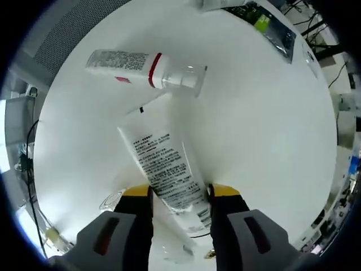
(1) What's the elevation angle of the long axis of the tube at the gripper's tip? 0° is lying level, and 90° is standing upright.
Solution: 4 degrees
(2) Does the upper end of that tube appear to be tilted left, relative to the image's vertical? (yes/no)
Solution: yes
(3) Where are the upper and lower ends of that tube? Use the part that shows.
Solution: (139,103) and (207,237)
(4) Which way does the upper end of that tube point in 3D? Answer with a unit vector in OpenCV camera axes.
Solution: (-0.41, -0.91, -0.05)
